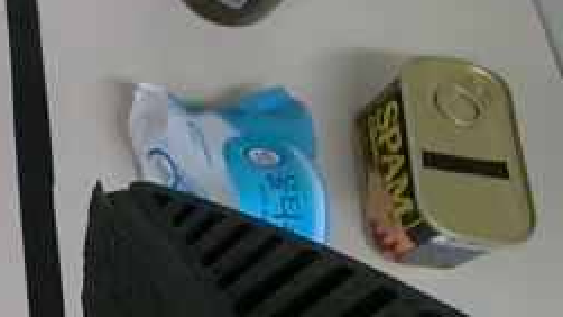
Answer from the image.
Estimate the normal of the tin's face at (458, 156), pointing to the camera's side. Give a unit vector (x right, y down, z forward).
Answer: [0.41, -0.45, -0.80]
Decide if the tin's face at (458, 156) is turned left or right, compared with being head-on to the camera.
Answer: Right.
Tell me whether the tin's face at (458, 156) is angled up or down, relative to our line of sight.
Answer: Up.
